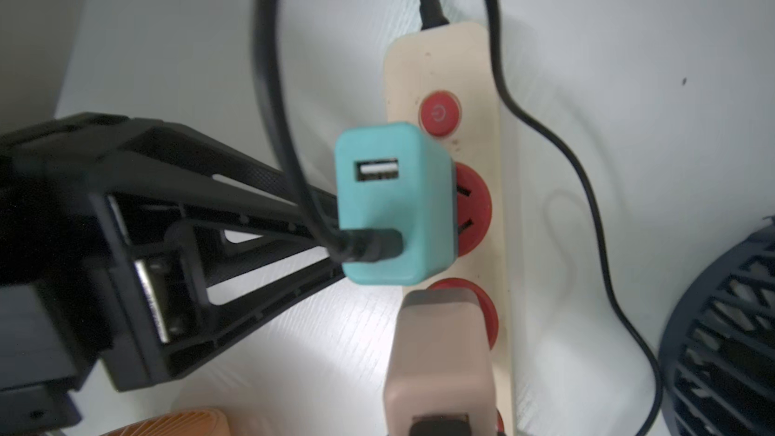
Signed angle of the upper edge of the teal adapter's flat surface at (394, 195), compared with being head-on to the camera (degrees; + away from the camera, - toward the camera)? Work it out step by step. Normal (right, down, forward): (-0.26, -0.04, -0.97)
Result: 6
